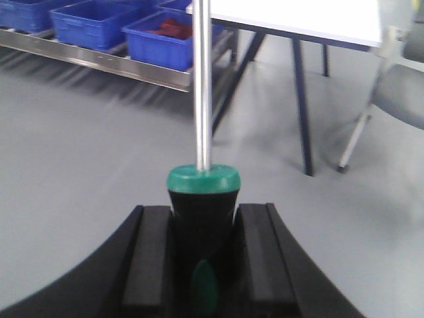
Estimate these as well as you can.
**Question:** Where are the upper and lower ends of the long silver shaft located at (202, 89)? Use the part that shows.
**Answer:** (201, 0) and (203, 169)

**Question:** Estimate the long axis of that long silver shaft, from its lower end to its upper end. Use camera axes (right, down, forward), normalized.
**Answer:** x=-0.01, y=-0.99, z=-0.14

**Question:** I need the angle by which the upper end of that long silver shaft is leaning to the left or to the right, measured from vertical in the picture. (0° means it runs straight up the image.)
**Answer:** 1° left

